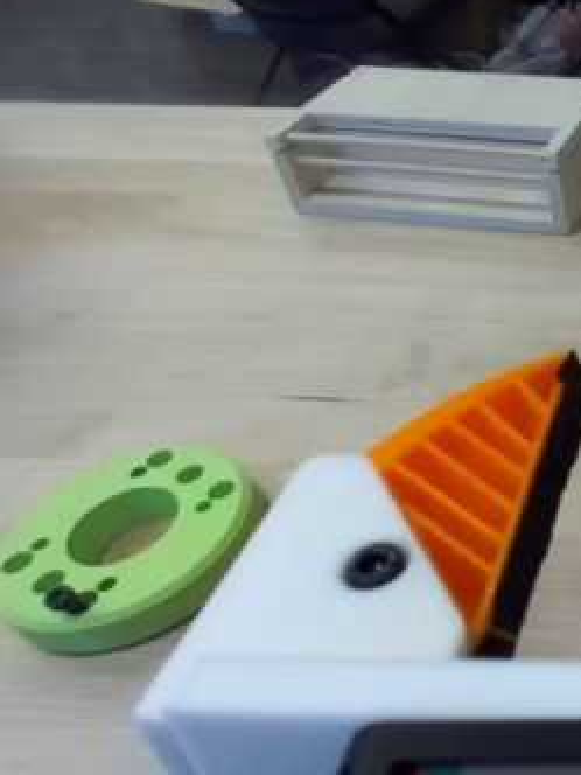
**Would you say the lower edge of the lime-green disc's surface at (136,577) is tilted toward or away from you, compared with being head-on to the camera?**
toward

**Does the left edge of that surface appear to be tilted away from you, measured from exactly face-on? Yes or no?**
yes

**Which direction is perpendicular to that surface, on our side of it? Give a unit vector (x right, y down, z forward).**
(-0.32, -0.73, -0.60)

